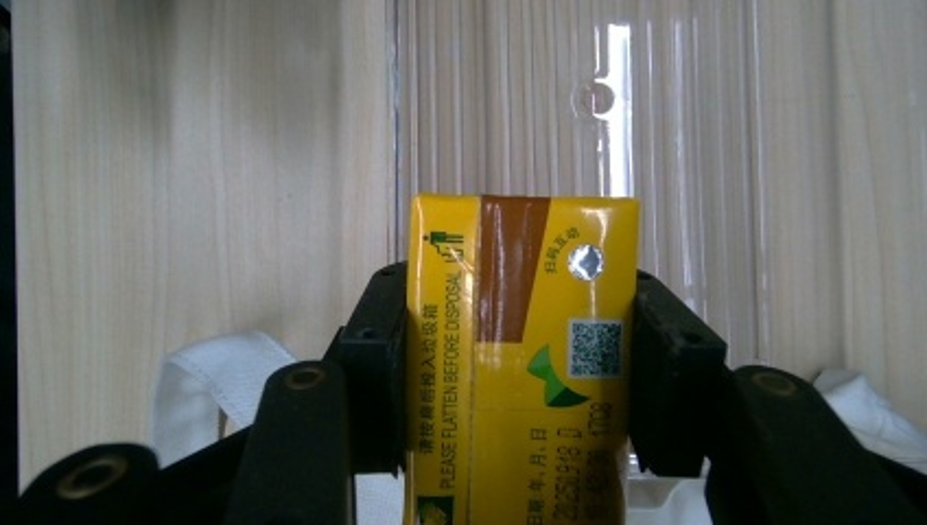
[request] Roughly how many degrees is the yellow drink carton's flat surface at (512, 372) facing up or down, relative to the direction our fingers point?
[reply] 19 degrees up
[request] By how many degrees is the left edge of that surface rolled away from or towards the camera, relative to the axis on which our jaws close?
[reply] 0 degrees
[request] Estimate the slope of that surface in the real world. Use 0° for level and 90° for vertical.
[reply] 2 degrees
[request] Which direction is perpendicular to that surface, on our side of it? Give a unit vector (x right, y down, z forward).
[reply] [0.00, -0.02, -1.00]
